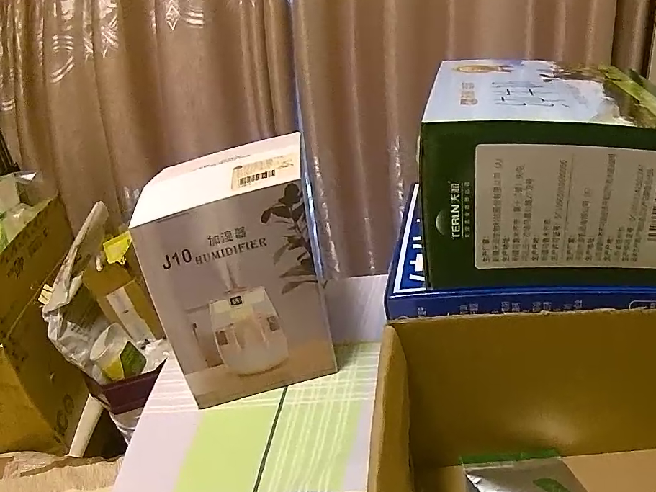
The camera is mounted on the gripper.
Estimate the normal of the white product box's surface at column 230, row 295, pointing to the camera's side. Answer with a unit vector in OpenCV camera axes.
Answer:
(0.07, 0.43, -0.90)
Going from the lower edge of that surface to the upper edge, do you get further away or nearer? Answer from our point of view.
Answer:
nearer
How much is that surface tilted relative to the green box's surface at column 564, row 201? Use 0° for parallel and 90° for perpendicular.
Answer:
15 degrees
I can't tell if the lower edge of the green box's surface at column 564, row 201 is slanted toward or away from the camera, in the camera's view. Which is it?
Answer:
away
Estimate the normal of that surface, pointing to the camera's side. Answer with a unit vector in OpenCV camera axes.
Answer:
(-0.19, 0.47, -0.86)
